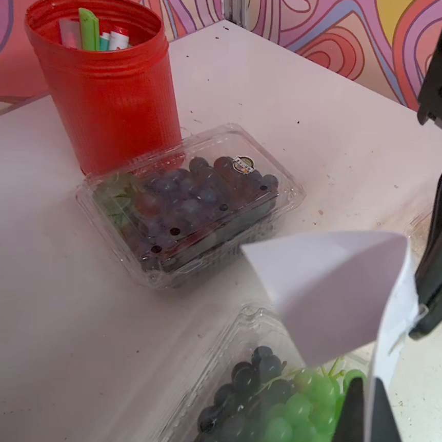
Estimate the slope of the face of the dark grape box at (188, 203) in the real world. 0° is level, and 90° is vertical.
3 degrees.
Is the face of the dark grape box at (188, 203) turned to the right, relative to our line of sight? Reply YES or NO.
NO
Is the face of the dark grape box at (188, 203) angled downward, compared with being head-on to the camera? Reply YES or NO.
NO
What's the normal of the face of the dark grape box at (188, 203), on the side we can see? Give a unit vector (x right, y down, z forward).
x=-0.11, y=-0.65, z=-0.75
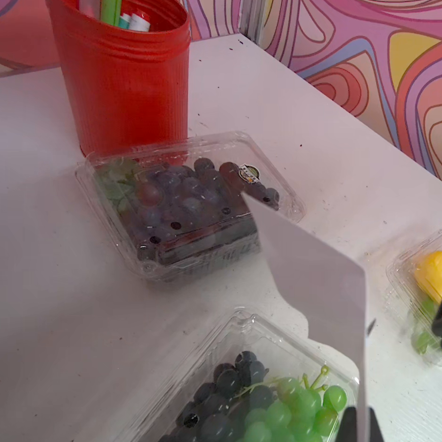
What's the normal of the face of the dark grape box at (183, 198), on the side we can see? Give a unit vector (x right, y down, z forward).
x=0.02, y=-0.69, z=-0.72
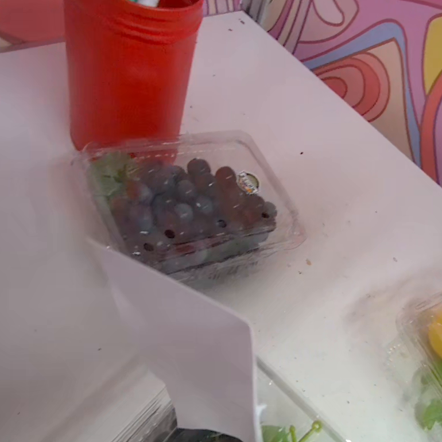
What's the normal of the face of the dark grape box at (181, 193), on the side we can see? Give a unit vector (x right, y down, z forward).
x=0.18, y=-0.69, z=-0.70
